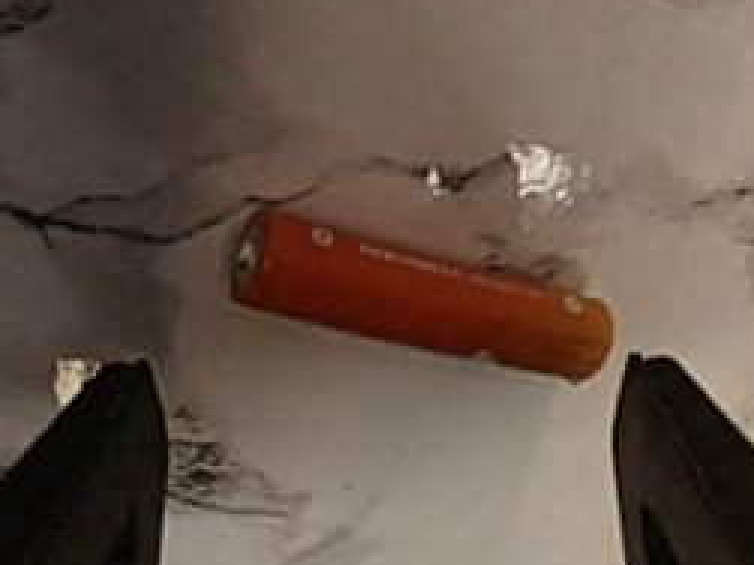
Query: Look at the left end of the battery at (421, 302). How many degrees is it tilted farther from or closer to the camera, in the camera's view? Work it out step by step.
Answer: Ends: left (234, 247); right (611, 347)
Axis, right to left (right, down, forward): (-0.87, -0.25, -0.42)
Result: closer to the camera by 29 degrees
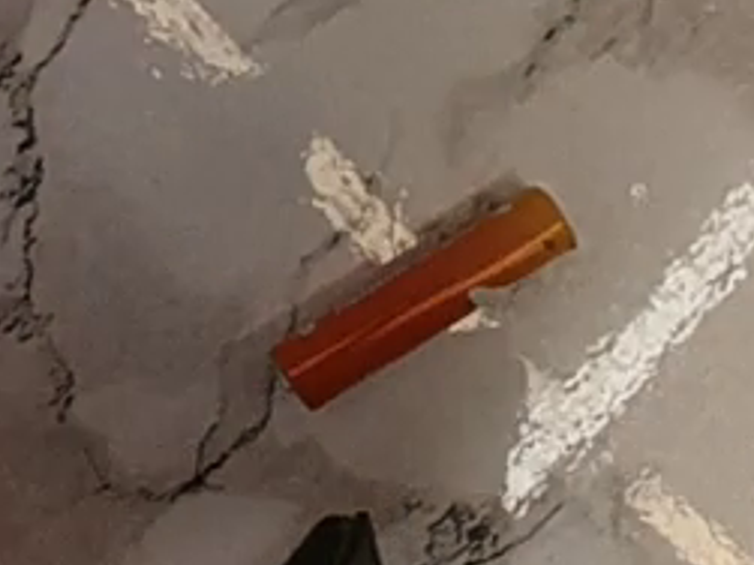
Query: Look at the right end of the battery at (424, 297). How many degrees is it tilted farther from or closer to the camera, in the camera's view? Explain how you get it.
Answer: Ends: right (556, 205); left (290, 387)
Axis, left to right (right, down, forward): (0.83, -0.56, 0.04)
Result: farther from the camera by 4 degrees
